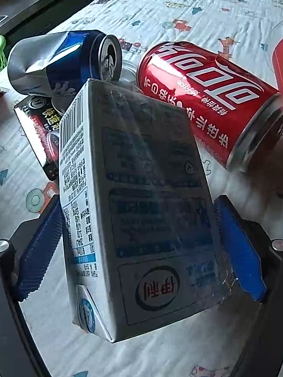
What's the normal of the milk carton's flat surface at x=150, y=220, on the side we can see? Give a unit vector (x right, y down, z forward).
x=0.53, y=-0.28, z=-0.80
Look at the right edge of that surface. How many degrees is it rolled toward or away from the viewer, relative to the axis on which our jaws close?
31 deg away
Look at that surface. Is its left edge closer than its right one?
Yes
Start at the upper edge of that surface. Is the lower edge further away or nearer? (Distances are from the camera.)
Nearer
